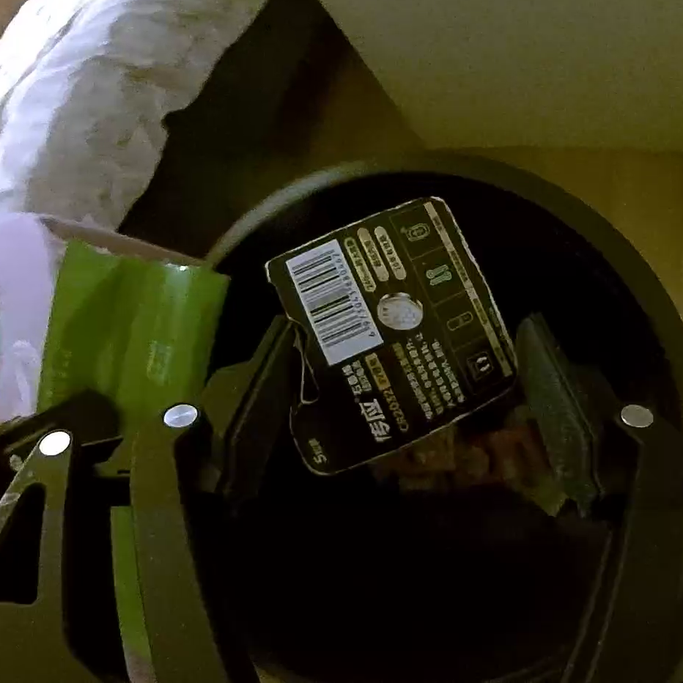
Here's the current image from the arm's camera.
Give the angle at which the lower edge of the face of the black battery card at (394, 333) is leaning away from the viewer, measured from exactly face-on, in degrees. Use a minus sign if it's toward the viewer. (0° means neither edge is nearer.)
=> -7
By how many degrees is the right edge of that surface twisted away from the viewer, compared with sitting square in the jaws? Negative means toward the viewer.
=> 1
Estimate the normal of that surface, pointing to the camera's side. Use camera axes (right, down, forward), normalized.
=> [-0.11, -0.10, -0.99]
